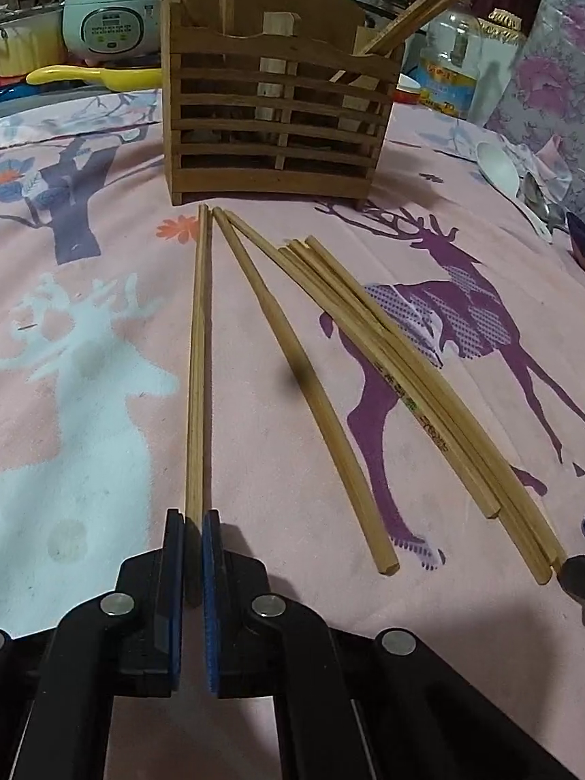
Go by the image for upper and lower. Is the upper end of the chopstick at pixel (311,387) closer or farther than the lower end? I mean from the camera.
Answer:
farther
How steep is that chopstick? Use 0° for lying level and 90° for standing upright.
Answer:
1°
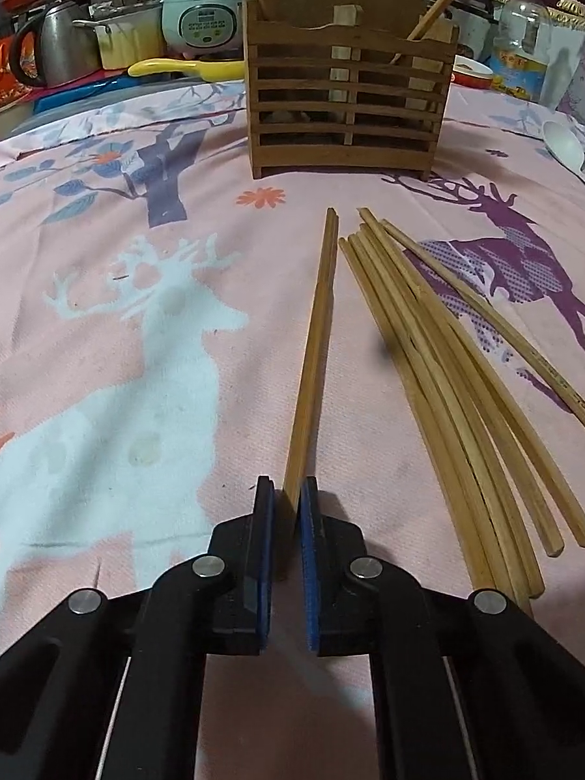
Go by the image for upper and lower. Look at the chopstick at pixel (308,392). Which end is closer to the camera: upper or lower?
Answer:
the lower end
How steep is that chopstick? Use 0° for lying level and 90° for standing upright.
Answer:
0°
